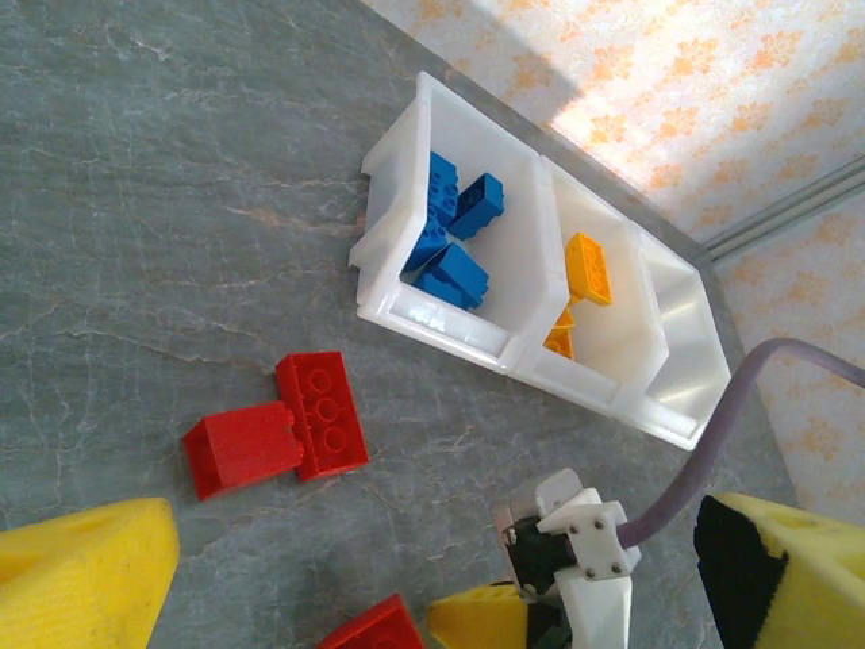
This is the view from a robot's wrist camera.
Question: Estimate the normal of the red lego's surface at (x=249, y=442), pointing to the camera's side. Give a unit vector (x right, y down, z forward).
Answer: [0.61, -0.42, -0.67]

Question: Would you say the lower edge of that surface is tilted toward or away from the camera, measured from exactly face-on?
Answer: Toward the camera.

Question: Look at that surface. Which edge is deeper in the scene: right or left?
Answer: The right edge.

